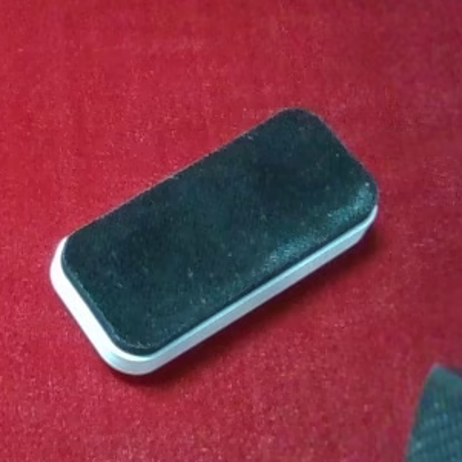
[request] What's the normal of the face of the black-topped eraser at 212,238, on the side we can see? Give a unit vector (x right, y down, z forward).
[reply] x=0.25, y=-0.41, z=-0.88
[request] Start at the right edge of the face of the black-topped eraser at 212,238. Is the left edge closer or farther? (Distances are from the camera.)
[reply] closer
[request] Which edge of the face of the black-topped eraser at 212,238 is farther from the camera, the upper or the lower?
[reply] the upper edge
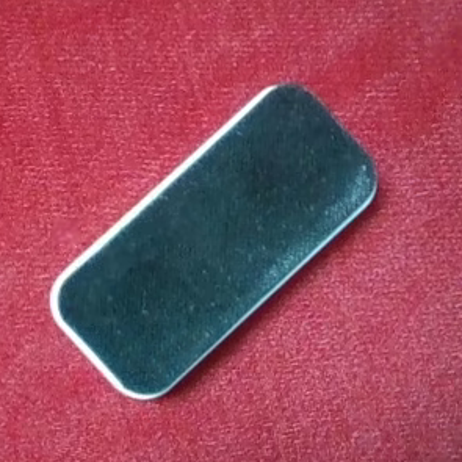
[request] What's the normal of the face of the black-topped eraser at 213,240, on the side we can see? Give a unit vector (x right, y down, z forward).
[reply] x=0.16, y=-0.08, z=-0.98
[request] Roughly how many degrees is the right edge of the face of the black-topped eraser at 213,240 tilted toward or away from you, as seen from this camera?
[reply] 8 deg away from me
